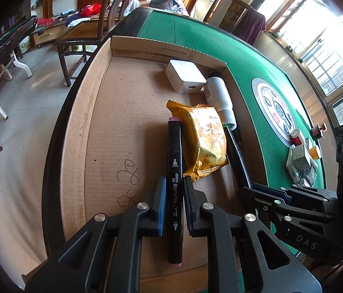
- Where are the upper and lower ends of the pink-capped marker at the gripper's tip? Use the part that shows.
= <174, 117> and <174, 263>
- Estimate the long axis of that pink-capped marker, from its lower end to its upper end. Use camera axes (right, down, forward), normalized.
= x=0.01, y=-0.96, z=0.29
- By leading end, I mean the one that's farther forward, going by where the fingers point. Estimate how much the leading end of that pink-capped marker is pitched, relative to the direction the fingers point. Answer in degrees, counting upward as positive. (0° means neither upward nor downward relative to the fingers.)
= 59
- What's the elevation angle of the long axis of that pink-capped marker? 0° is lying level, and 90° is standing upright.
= 5 degrees
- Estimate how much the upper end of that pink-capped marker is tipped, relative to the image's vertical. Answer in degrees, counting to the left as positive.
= 0
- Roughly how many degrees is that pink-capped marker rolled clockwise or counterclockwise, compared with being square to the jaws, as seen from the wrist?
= 0 degrees
